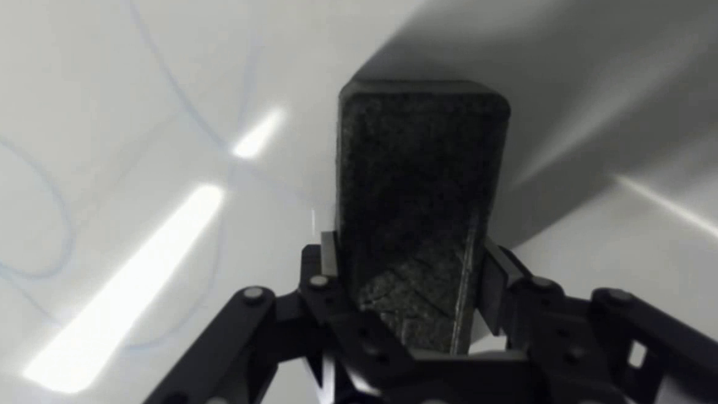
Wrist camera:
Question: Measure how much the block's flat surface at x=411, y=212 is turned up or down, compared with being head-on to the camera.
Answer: Down by 22°.

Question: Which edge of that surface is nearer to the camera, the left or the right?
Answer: Left.

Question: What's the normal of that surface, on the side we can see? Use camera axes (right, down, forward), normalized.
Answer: [0.07, 0.35, -0.93]

